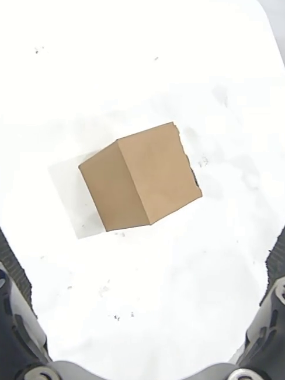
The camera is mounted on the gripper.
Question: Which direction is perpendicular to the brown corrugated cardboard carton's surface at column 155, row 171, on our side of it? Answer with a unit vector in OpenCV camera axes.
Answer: x=0.55, y=-0.12, z=-0.82

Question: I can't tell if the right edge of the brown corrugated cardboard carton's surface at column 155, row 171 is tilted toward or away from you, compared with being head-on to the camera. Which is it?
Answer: Away from me

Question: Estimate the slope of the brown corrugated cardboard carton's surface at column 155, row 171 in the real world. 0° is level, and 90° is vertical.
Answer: 5°

